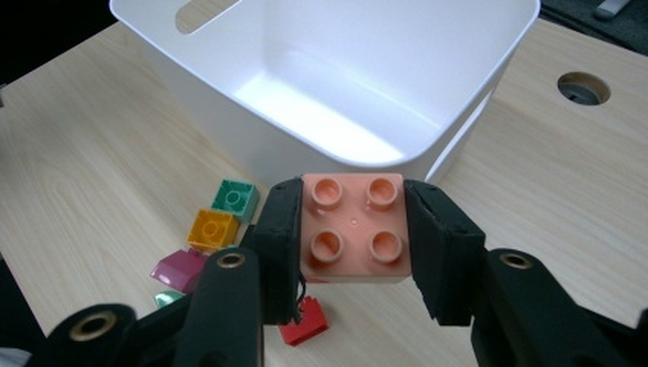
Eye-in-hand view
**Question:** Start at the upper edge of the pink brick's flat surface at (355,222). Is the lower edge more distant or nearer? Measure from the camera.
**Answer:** Nearer.

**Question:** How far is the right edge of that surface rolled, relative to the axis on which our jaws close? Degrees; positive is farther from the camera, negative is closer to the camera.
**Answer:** -3

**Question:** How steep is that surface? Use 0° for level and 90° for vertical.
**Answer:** 3 degrees.

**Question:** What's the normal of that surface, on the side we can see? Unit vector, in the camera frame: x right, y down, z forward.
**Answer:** [-0.05, -0.46, -0.88]

